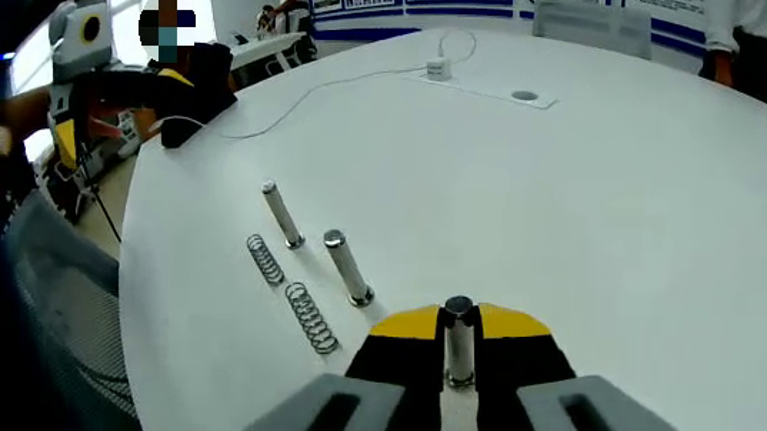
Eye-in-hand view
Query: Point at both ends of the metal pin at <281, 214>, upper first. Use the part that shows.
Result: <265, 181> and <298, 247>
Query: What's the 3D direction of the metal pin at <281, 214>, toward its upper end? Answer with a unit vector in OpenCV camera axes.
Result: x=-0.19, y=-0.72, z=-0.66
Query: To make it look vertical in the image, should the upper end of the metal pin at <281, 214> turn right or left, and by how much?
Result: turn it 26° right
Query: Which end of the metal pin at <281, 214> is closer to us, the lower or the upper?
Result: upper
